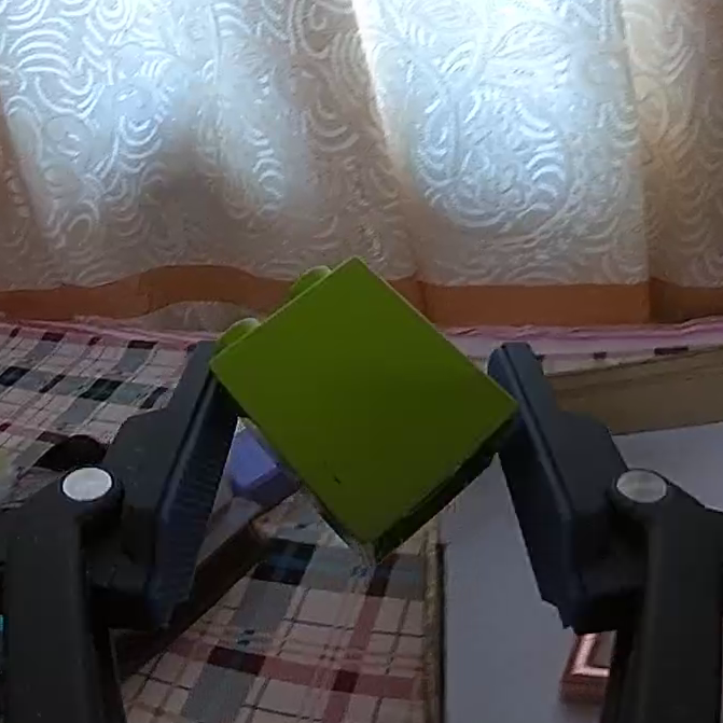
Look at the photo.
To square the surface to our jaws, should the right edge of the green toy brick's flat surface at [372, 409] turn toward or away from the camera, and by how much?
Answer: turn it 4 deg away from the camera
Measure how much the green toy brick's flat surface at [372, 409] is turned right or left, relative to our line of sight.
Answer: 2 deg left
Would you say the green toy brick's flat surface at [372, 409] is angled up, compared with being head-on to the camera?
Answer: yes
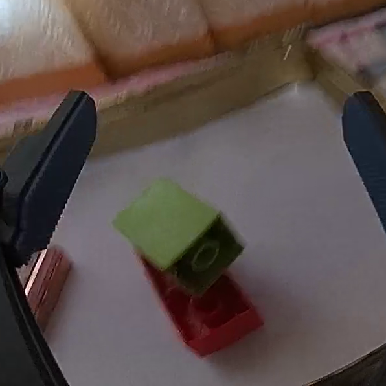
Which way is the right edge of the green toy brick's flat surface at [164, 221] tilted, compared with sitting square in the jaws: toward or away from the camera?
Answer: toward
